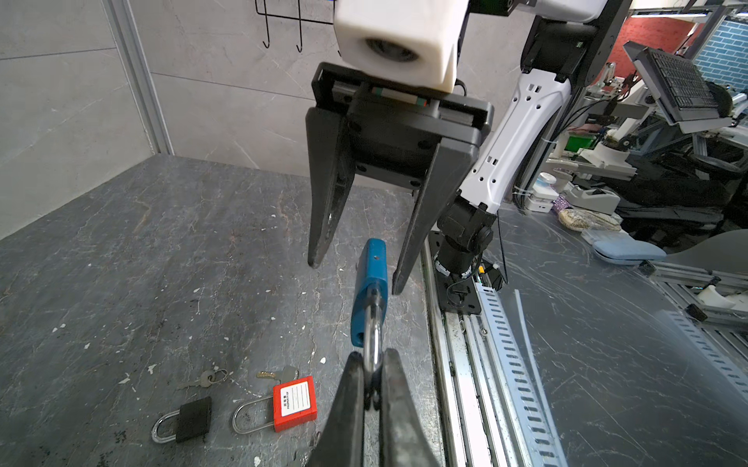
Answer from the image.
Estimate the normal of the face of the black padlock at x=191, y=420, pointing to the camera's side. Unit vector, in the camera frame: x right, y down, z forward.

x=0.14, y=-0.75, z=-0.64

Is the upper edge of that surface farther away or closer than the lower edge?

Farther away

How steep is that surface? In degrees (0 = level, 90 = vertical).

2 degrees

